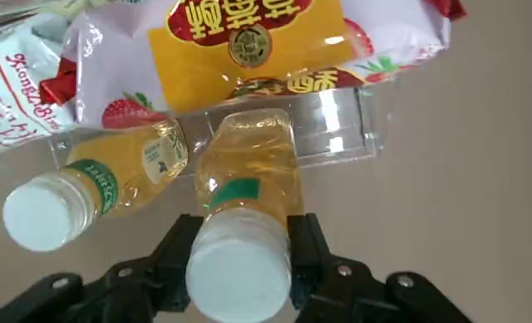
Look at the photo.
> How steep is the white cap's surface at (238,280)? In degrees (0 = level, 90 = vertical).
3 degrees
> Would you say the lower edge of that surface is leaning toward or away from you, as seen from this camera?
away
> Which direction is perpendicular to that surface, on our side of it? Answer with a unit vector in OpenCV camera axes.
x=-0.02, y=0.28, z=-0.96
